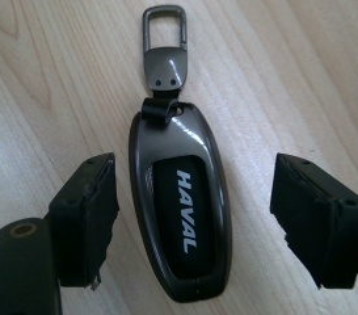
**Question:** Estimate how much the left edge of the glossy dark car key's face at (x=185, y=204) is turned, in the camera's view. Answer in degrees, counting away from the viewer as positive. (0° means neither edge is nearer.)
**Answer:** -2

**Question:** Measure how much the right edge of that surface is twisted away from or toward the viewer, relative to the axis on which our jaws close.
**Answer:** 2 degrees toward the viewer.

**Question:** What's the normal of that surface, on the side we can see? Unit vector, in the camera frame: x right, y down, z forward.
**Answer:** x=0.01, y=0.04, z=-1.00

